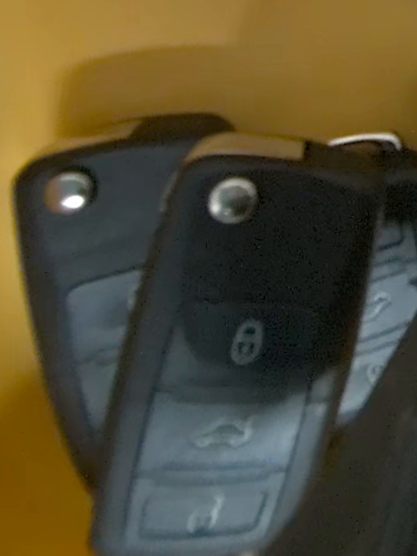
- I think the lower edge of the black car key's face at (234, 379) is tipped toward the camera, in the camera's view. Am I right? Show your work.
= Normal (right, down, forward): [-0.11, 0.42, -0.90]
Result: No
